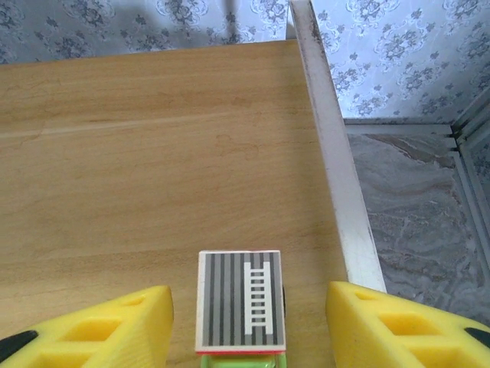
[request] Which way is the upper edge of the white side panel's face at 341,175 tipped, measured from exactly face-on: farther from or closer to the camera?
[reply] farther
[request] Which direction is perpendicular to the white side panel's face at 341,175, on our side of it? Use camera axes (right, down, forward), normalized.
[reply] [-0.05, -0.40, -0.91]
